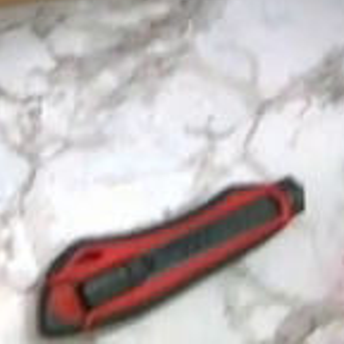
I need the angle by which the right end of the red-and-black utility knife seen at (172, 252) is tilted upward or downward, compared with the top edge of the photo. Up by 23 deg.
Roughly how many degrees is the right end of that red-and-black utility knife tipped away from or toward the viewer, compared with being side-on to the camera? Away by 30 deg.
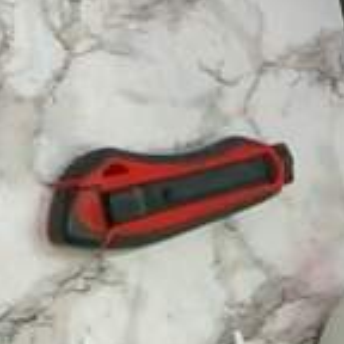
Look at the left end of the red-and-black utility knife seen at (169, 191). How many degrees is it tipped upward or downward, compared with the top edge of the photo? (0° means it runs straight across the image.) Down by 12 deg.
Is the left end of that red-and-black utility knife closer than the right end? Yes.
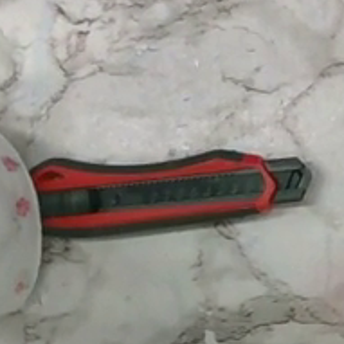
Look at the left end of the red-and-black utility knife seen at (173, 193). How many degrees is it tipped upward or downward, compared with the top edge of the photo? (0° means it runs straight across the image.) Down by 6 deg.
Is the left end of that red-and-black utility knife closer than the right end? No.
